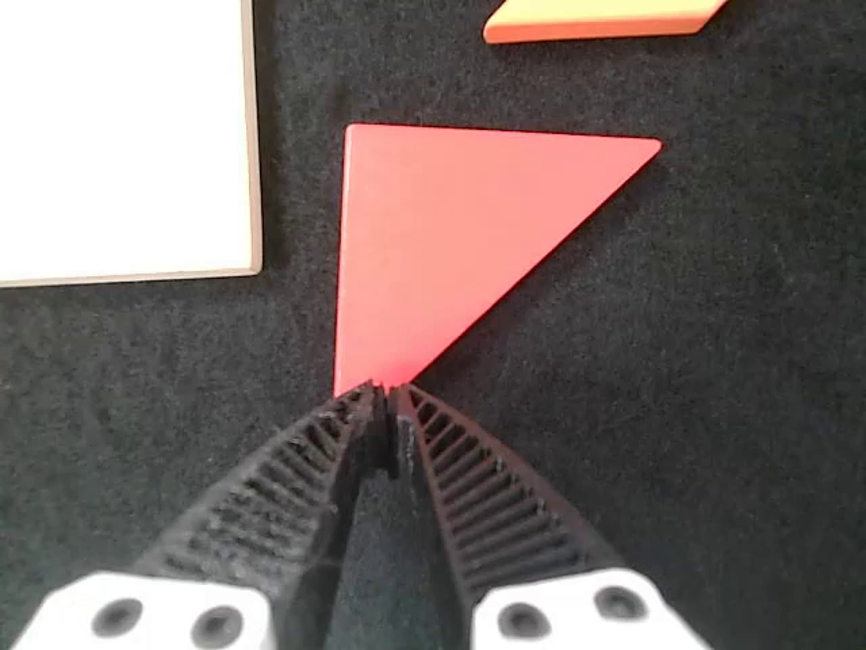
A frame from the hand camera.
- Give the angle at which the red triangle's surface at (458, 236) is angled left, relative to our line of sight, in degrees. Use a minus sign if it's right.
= -2
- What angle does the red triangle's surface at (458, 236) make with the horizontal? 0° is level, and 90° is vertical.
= 1°
